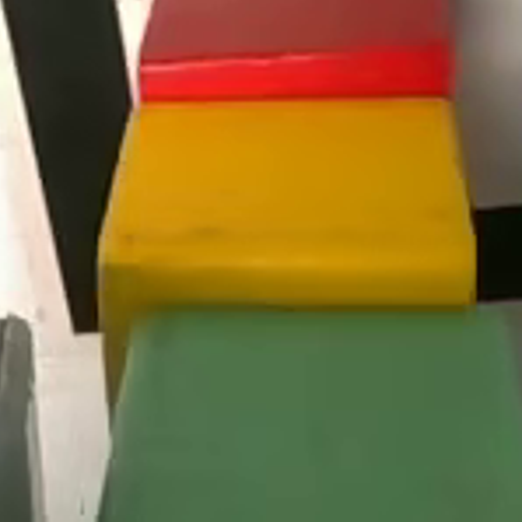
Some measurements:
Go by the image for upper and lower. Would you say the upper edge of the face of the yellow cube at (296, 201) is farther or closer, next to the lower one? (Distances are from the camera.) farther
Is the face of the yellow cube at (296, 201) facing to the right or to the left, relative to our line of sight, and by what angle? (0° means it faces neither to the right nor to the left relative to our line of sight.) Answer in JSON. {"direction": "left", "degrees": 1}
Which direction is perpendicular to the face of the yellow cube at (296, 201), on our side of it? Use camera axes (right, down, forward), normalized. [-0.02, -0.85, -0.53]
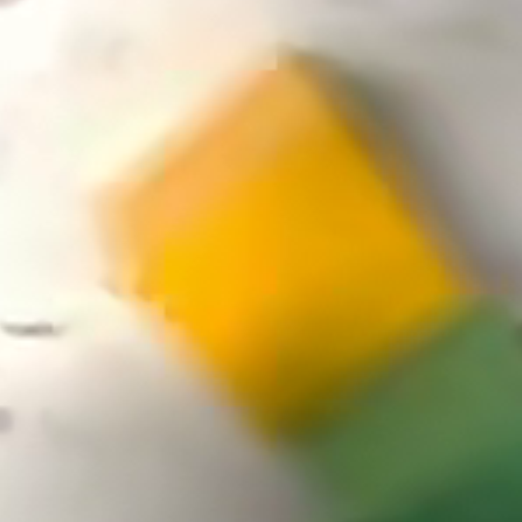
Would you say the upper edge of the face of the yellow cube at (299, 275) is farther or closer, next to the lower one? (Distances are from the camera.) closer
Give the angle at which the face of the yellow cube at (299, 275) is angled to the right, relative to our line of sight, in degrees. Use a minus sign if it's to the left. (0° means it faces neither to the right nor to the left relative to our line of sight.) 12
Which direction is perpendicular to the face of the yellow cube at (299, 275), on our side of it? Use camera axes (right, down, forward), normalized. [0.17, 0.29, -0.94]
